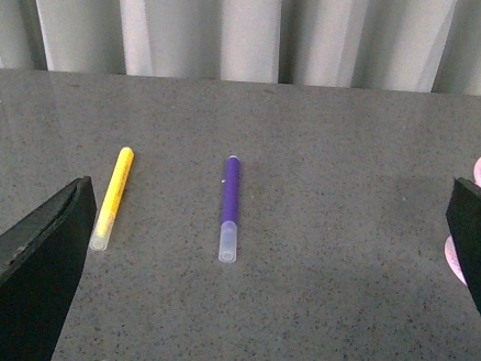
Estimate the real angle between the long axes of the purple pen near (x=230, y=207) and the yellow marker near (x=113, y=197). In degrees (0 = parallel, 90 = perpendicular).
2 degrees

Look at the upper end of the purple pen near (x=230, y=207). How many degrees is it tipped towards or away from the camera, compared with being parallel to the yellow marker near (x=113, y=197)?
1 degree towards the camera

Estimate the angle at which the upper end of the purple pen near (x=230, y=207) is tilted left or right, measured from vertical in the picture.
3 degrees right

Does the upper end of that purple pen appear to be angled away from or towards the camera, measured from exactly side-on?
away from the camera

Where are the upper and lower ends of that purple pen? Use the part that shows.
(x=233, y=155) and (x=226, y=262)

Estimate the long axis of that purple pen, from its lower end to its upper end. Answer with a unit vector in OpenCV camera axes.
(0.03, -0.71, 0.70)

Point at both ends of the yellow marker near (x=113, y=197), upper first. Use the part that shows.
(x=129, y=148) and (x=96, y=250)

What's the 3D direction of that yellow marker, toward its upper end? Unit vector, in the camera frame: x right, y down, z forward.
(0.01, -0.70, 0.71)

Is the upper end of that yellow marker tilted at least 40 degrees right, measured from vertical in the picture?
nope

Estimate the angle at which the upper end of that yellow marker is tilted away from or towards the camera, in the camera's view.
42 degrees away from the camera

